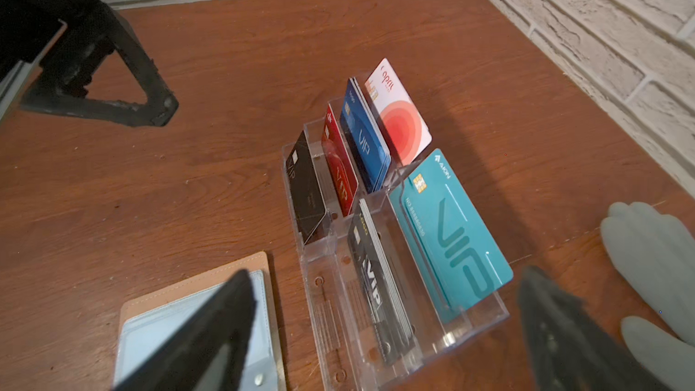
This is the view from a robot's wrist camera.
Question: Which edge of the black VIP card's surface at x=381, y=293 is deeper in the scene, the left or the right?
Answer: Left

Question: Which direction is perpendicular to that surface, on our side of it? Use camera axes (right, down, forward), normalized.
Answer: x=-0.94, y=0.17, z=-0.30

